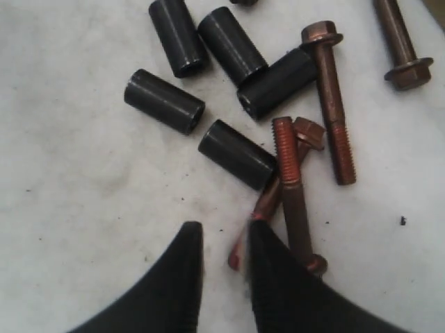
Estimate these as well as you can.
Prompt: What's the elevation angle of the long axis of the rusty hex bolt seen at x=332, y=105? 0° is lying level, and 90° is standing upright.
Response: 4°

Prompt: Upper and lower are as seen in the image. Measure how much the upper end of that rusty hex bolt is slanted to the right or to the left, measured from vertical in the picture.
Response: 9° left

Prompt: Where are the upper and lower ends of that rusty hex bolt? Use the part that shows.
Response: x=319, y=22 and x=345, y=185

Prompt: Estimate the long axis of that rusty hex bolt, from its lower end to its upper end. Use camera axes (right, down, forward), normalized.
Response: [-0.16, -0.99, -0.04]

